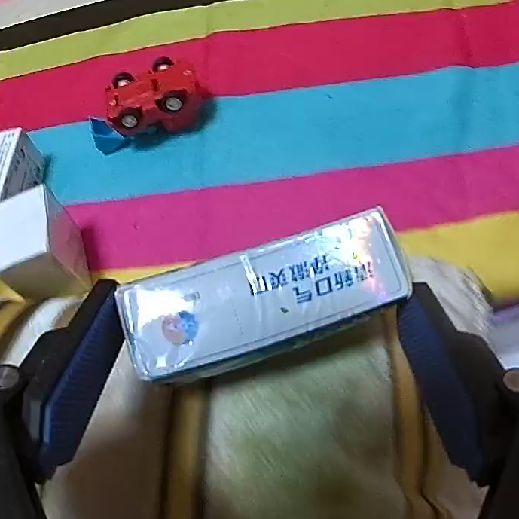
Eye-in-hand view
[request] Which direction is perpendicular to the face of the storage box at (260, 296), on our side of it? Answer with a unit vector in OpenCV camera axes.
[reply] x=-0.01, y=-0.25, z=-0.97
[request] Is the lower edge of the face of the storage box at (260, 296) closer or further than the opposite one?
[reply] Closer.
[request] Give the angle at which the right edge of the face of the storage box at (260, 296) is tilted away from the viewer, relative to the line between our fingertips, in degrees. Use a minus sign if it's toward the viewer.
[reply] 0
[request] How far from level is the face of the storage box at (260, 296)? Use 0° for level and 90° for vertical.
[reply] 13°.
